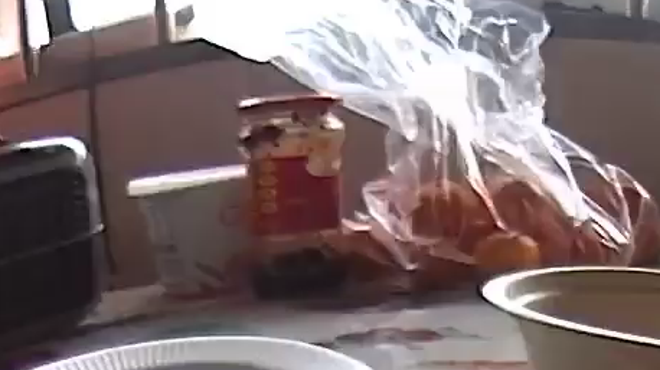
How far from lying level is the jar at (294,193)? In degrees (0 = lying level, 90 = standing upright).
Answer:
87°
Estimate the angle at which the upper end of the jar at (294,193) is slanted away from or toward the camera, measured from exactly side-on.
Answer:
Toward the camera by 4°
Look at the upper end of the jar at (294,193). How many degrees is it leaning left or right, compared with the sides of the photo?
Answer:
Left by 1°
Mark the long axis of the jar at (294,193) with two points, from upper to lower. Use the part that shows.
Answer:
(292,94) and (297,292)
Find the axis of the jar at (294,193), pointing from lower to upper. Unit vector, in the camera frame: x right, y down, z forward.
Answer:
[-0.03, -1.00, -0.06]
